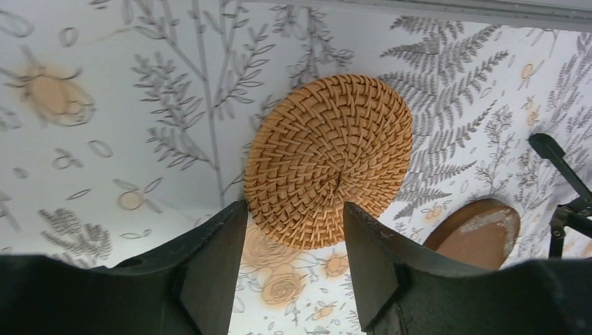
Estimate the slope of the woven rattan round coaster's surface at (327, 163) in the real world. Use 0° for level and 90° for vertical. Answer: 3 degrees
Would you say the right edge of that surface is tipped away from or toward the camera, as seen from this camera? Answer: away
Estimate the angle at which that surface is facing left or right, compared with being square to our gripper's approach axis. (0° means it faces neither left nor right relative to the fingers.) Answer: right by 22 degrees
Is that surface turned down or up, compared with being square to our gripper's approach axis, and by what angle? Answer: up by 25 degrees
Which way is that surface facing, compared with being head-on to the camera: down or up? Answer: down
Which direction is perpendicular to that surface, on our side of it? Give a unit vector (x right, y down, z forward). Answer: [0.34, 0.40, -0.85]
